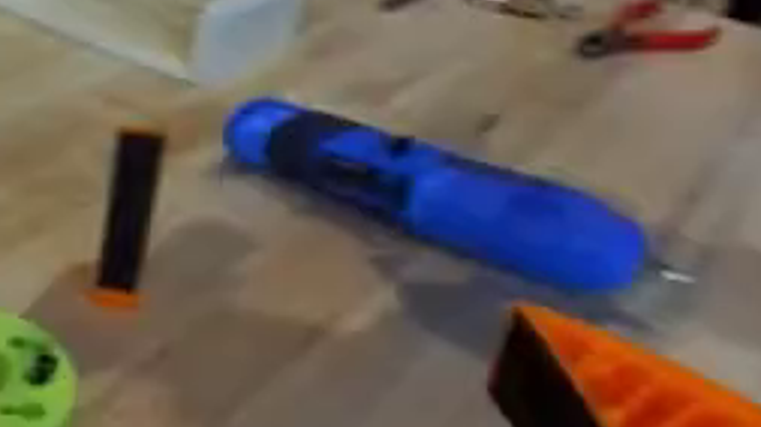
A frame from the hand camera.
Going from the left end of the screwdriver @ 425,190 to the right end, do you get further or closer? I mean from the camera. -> closer
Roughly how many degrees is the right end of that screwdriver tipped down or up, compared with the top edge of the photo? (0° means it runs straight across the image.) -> 20 deg down
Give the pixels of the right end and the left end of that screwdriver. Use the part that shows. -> 645,270 and 229,118
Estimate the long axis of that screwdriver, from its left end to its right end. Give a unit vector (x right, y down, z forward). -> (0.89, 0.37, -0.29)
